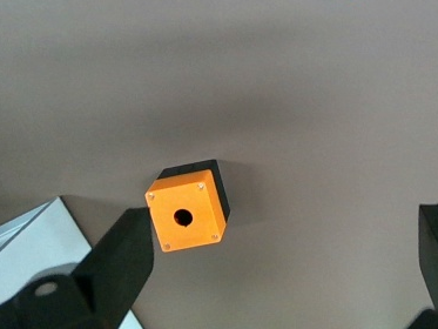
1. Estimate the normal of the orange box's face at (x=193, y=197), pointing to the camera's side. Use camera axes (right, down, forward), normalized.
(-0.18, 0.43, -0.89)
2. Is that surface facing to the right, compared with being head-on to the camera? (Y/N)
N
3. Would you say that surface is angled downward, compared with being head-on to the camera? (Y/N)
Y
